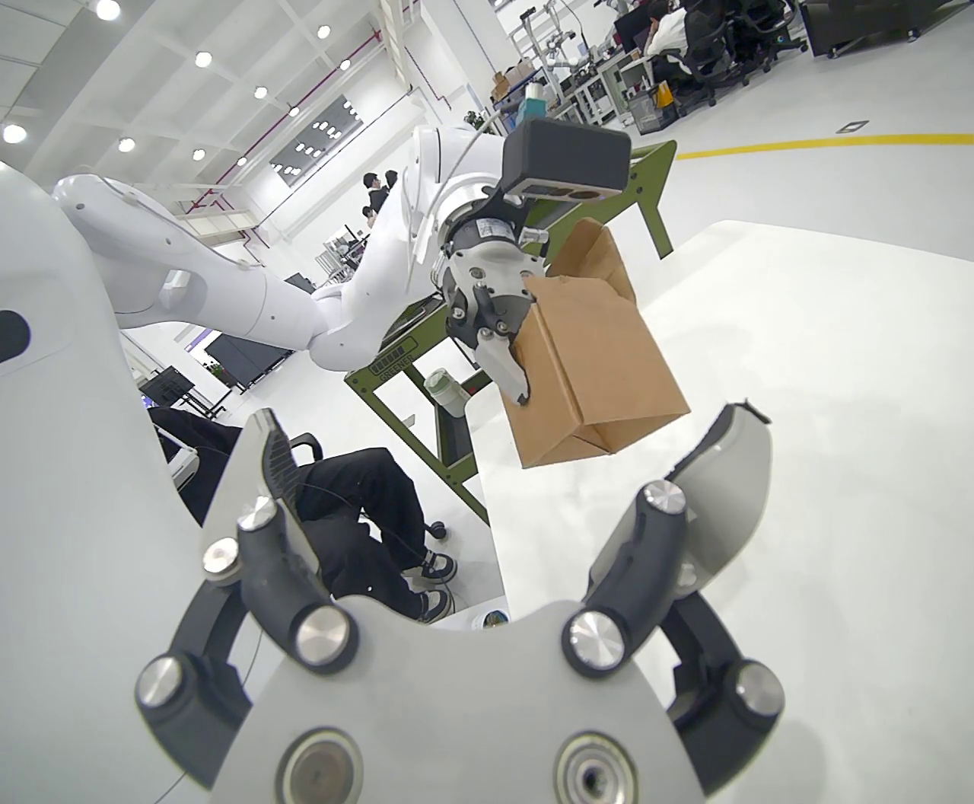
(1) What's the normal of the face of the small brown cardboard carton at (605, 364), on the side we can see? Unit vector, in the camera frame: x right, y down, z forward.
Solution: (0.25, -0.45, -0.86)
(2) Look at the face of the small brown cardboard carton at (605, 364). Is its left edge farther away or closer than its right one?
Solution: closer
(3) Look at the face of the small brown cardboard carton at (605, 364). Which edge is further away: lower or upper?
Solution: upper
